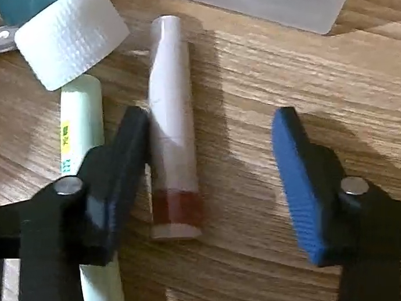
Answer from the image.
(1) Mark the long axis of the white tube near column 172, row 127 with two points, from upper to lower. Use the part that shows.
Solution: column 170, row 15 and column 177, row 238
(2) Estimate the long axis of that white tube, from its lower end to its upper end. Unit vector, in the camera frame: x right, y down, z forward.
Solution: (-0.06, -0.96, 0.29)
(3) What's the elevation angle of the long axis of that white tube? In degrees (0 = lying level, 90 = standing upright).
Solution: 0°.
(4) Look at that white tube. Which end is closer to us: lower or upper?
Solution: The lower end.
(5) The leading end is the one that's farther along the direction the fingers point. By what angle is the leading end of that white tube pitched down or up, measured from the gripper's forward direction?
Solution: 39° up.
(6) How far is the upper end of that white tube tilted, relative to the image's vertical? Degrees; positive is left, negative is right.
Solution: 2
